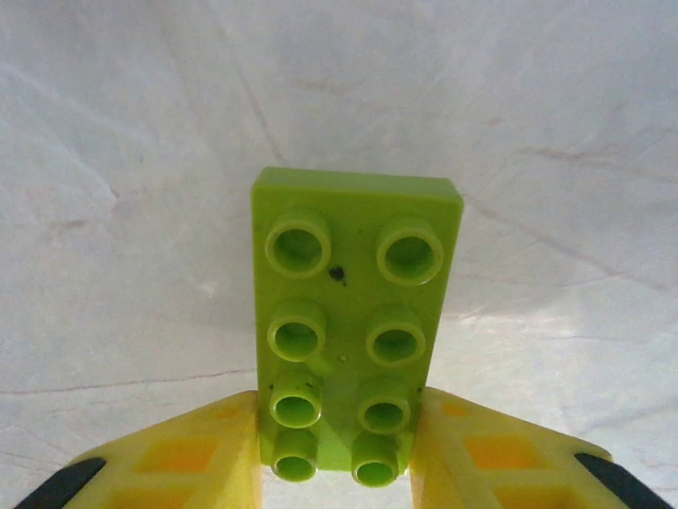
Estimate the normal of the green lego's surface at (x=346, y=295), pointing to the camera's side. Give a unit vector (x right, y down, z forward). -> x=-0.03, y=0.41, z=-0.91
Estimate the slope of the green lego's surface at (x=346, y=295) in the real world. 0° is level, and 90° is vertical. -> 3°
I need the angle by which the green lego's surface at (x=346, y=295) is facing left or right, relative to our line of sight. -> left by 1°
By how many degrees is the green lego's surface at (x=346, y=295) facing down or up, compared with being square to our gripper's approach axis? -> up by 2°
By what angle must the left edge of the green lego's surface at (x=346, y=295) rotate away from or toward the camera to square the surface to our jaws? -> turn it toward the camera by 2°
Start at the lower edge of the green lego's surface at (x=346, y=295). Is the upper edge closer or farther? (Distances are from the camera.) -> closer
